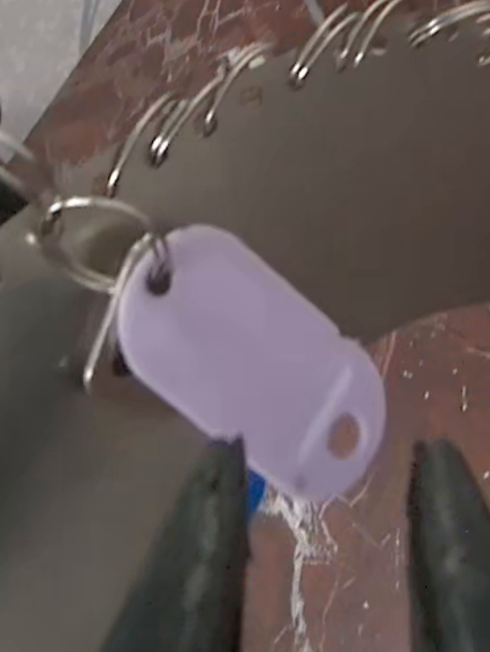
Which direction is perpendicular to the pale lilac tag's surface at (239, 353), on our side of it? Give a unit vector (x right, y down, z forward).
(0.21, 0.09, -0.97)

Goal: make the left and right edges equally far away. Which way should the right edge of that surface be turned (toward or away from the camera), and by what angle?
turn it toward the camera by 12 deg

